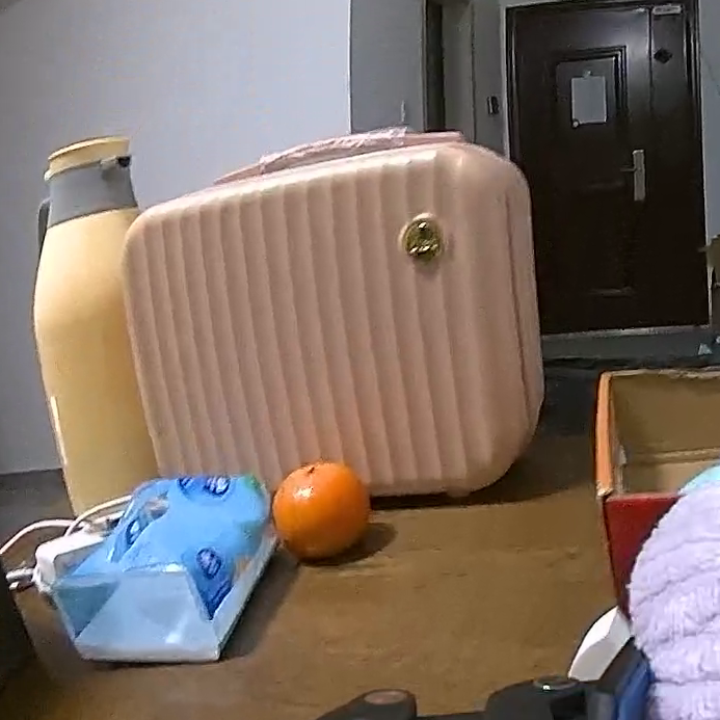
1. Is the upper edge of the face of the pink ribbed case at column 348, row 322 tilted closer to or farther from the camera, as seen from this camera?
closer to the camera
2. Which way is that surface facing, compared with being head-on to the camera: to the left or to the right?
to the left
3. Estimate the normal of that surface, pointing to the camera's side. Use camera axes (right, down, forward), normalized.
(-0.36, 0.22, -0.91)
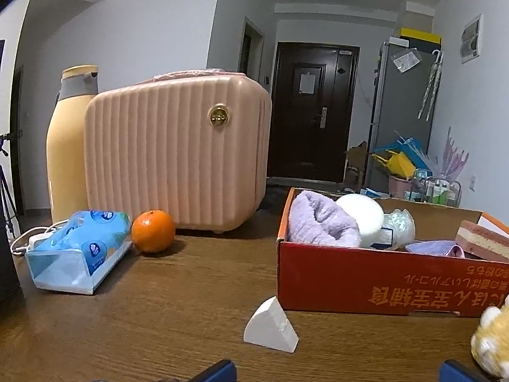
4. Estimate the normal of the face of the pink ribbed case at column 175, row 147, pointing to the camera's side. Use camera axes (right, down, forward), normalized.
(-0.23, 0.21, -0.95)
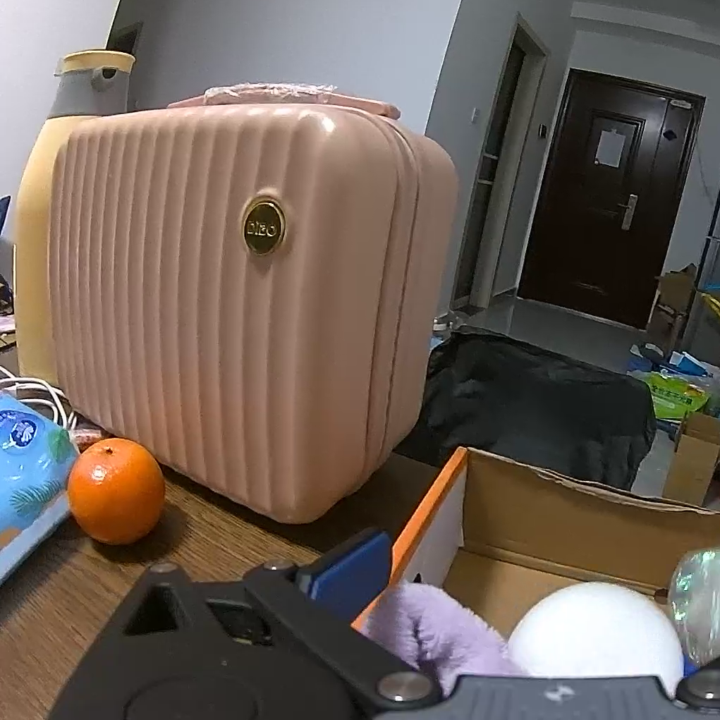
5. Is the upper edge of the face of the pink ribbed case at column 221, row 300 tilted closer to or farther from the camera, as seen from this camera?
closer to the camera
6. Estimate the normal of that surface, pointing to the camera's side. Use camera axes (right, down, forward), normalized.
(-0.50, 0.26, -0.83)
